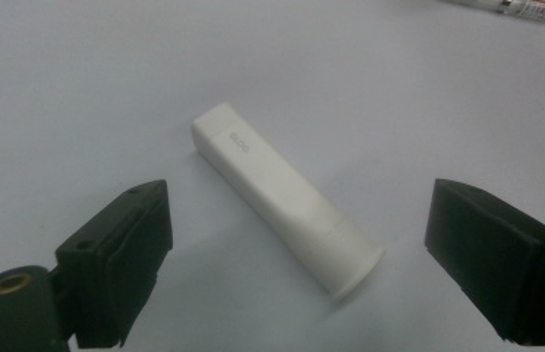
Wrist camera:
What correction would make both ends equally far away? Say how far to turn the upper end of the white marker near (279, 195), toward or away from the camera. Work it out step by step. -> Ends: upper (202, 114); lower (360, 281)
Axis, lower to upper (right, down, forward): x=-0.66, y=-0.69, z=0.30
Result: turn it toward the camera by 16°
